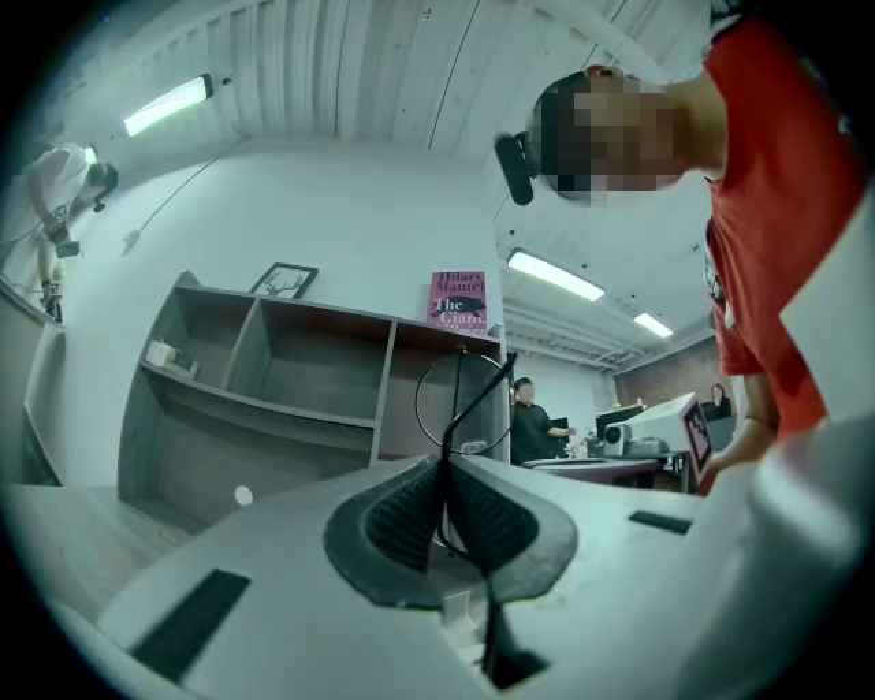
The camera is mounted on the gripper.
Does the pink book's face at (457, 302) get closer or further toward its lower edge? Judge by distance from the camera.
closer
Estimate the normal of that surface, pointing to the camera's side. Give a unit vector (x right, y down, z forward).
(-0.12, -0.43, -0.89)
